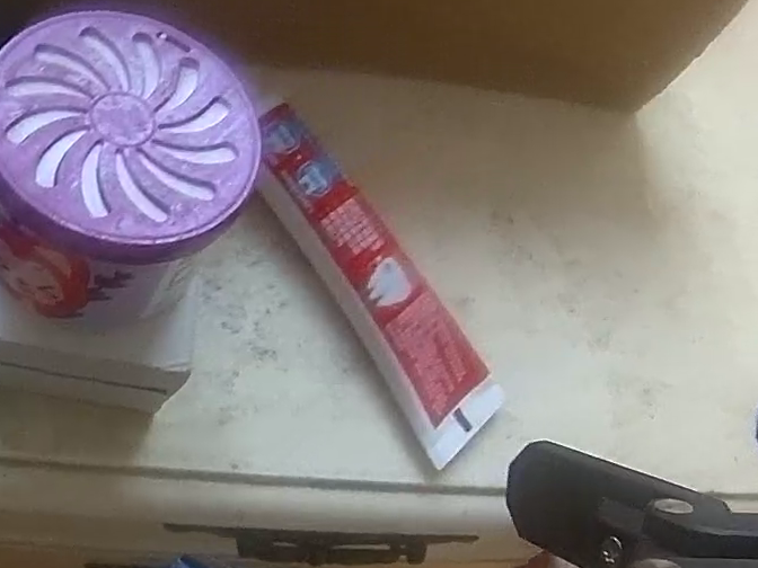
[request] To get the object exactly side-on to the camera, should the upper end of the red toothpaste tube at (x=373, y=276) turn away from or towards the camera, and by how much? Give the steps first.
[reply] Ends: upper (x=255, y=116); lower (x=476, y=445)
Axis, lower to upper (right, down, forward): x=-0.57, y=-0.82, z=-0.07
Result: turn it away from the camera by 3°
